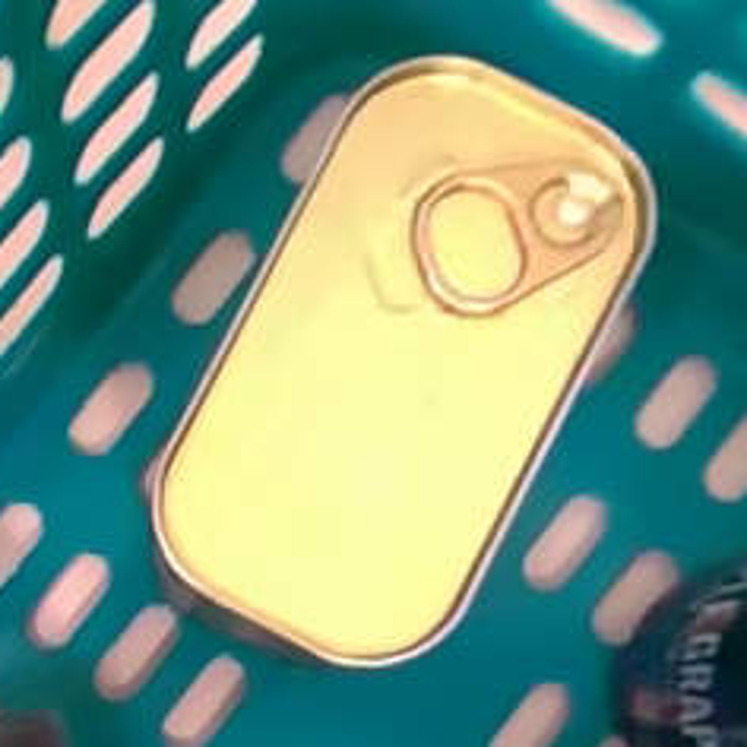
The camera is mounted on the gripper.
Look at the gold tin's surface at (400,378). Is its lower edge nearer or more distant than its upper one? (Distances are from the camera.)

nearer

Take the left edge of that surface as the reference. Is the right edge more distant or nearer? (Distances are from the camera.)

more distant

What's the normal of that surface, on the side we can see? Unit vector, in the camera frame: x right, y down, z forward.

(0.25, -0.29, -0.92)

